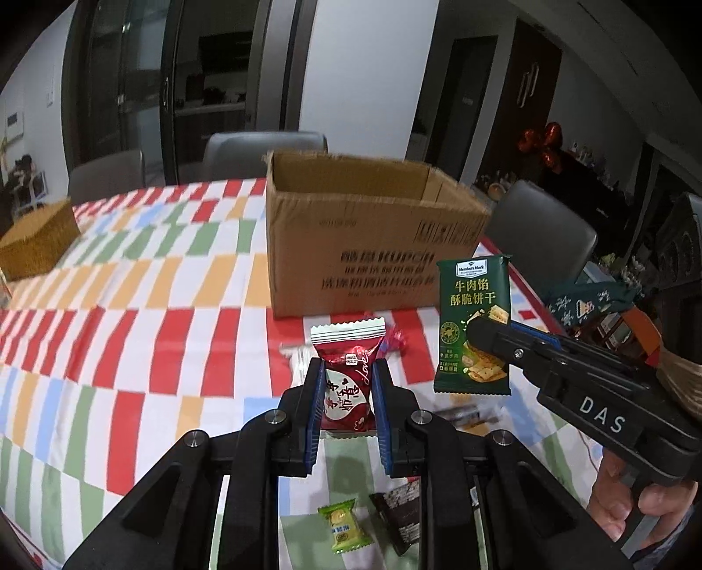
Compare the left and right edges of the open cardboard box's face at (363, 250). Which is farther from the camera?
Right

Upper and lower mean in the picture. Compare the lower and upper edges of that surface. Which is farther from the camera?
Lower

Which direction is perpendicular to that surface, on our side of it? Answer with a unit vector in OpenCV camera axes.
[0.22, 0.69, -0.69]

